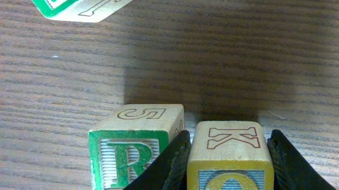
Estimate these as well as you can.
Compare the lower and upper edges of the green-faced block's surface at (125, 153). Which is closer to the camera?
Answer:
the upper edge
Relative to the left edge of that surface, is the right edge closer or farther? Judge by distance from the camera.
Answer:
closer
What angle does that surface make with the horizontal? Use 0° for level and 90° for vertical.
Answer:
2 deg
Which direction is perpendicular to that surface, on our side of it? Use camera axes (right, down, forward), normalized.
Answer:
x=-0.24, y=0.24, z=-0.94
